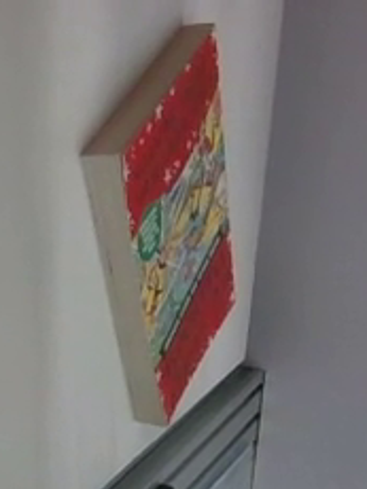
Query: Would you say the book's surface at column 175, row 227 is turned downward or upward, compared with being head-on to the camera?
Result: downward
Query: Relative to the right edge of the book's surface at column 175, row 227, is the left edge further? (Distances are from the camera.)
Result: nope
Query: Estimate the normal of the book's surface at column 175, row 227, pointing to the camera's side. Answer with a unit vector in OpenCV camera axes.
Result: (0.92, 0.11, -0.37)
